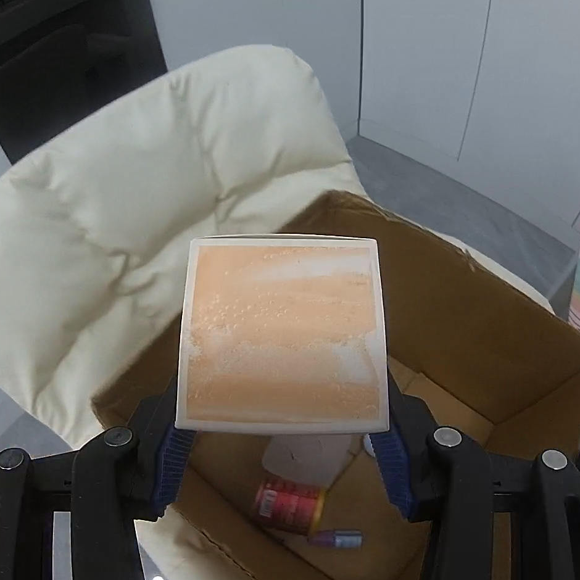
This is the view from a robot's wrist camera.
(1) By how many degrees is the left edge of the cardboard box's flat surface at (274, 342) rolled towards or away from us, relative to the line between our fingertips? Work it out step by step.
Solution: Normal (right, down, forward): [0.01, -0.32, -0.95]
Line between the fingertips: [1.00, 0.00, 0.04]
Result: 2° away.
